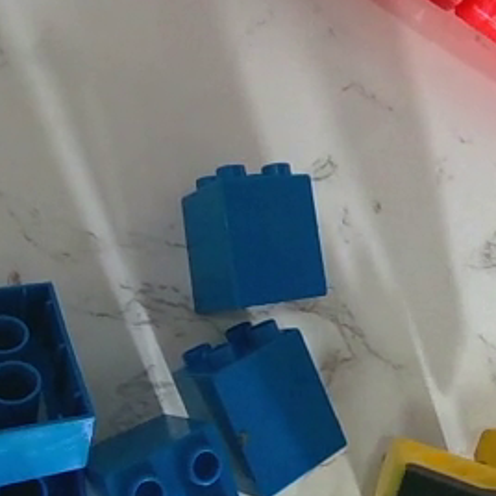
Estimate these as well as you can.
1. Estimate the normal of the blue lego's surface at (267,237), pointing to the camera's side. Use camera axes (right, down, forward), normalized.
x=0.44, y=-0.14, z=-0.89
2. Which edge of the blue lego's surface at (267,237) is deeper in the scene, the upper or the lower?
Upper.
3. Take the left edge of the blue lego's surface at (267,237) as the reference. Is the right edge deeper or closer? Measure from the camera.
Deeper.
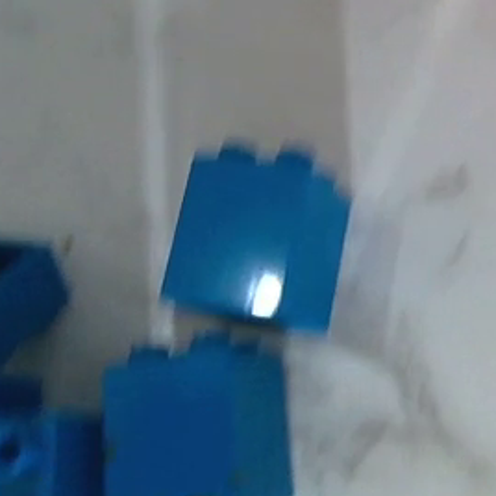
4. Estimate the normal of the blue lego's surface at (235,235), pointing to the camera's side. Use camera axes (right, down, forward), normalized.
x=-0.43, y=-0.26, z=-0.86
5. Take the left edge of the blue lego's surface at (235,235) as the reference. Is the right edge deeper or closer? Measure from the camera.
Closer.
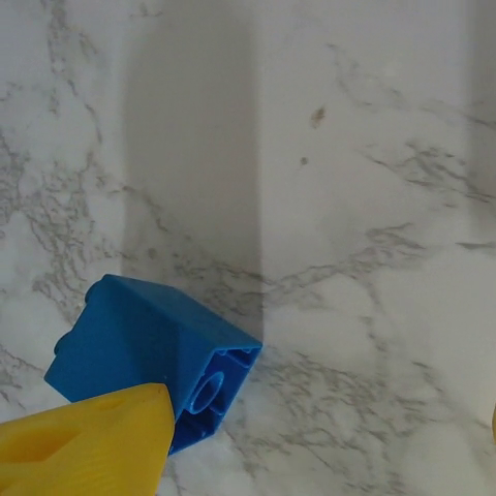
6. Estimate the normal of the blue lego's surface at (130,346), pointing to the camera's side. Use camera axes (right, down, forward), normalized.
x=-0.41, y=-0.20, z=-0.89
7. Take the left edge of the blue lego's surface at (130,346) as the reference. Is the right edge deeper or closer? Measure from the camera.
Closer.
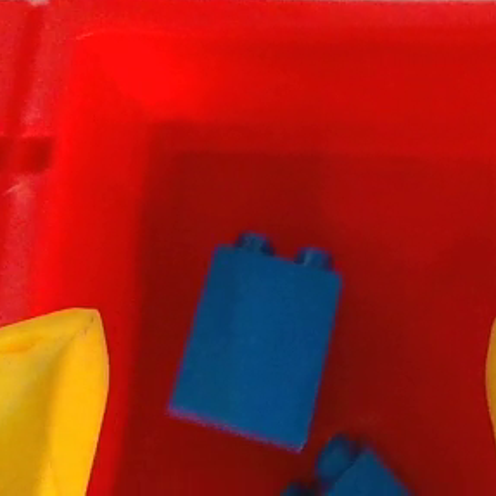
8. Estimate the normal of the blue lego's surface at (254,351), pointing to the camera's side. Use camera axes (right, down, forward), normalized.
x=-0.11, y=-0.18, z=-0.98
